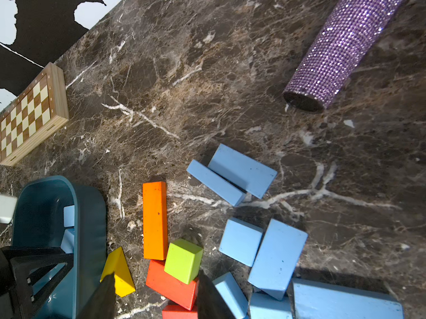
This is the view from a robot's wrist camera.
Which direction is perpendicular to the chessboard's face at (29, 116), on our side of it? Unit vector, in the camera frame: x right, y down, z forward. x=-0.23, y=-0.18, z=-0.96
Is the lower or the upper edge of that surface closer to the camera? The lower edge
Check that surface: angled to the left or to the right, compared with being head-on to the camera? To the left
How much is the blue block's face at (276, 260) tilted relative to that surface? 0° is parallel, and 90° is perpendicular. 1°
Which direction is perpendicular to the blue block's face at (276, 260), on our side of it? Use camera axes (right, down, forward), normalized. x=-0.25, y=-0.19, z=-0.95
